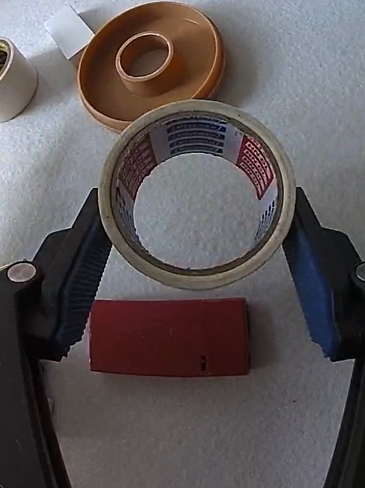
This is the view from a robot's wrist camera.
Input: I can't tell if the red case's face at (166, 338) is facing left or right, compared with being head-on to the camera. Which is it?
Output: left
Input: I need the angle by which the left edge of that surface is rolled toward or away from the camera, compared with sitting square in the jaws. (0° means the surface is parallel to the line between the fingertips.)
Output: away from the camera by 13 degrees
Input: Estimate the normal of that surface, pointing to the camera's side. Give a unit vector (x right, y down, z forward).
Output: x=-0.25, y=-0.19, z=-0.95
